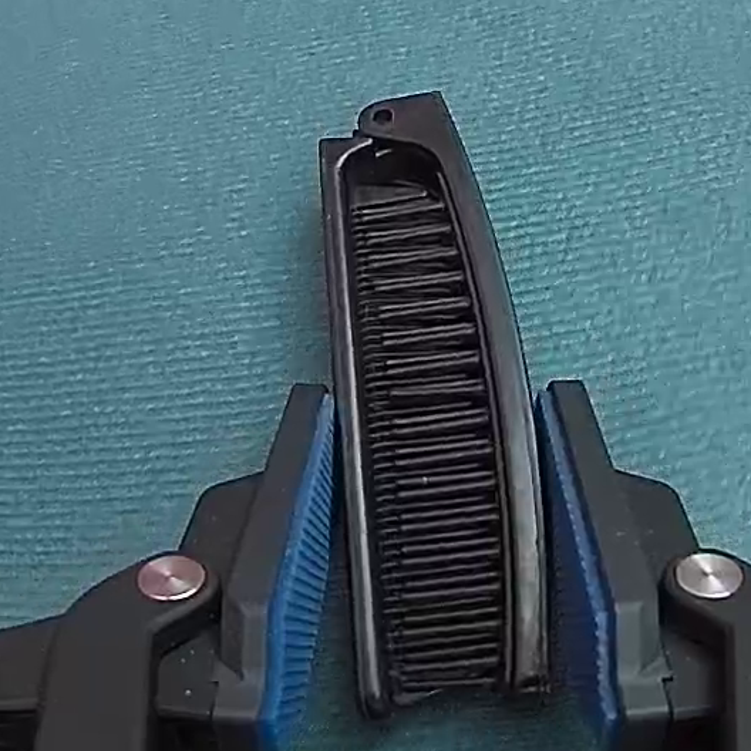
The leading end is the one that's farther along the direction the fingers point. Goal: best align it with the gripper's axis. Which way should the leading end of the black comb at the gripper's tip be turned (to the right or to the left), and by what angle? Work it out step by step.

Ends: upper (386, 98); lower (472, 706)
Axis, lower to upper (right, down, forward): (-0.09, -0.87, 0.48)
Fingers: (0.05, -0.46, 0.89)
Result: turn it 9 degrees to the right

